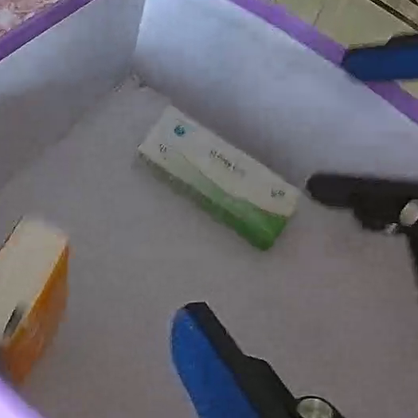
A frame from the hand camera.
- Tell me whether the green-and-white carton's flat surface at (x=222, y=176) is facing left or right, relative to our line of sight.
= Right.
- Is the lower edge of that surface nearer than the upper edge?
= Yes.
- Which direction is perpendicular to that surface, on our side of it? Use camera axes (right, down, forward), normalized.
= x=0.31, y=-0.48, z=-0.82
